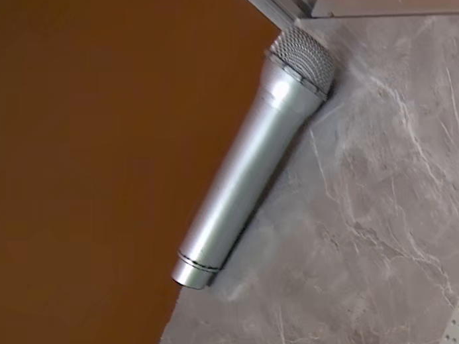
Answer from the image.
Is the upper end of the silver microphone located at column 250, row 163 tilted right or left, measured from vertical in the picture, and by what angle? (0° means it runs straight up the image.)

Right by 27°.

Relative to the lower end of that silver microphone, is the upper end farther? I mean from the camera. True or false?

False.

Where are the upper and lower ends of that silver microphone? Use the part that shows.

column 313, row 38 and column 187, row 287

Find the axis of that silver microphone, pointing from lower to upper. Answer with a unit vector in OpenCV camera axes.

[0.46, -0.85, -0.24]

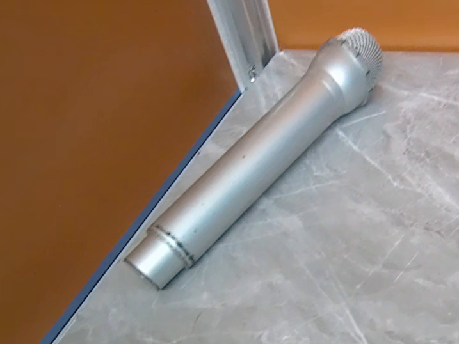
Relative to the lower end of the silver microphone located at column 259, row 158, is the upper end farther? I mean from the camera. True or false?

True.

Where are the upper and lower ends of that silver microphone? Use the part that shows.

column 376, row 40 and column 143, row 276

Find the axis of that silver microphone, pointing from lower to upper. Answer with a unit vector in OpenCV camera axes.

[0.67, -0.64, 0.37]

